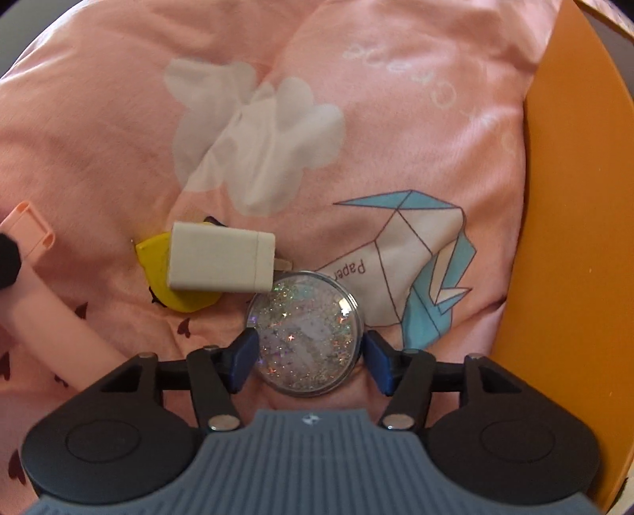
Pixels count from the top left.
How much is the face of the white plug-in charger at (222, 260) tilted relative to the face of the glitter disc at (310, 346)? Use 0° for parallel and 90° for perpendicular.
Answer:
39°
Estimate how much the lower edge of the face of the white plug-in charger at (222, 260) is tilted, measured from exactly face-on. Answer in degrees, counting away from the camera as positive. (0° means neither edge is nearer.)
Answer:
-3
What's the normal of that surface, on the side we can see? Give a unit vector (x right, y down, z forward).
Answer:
(0.43, -0.06, -0.90)
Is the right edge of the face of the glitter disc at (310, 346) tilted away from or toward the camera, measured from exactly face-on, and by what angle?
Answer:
14° toward
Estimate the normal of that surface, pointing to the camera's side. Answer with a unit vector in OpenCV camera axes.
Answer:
(-0.22, -0.19, -0.96)
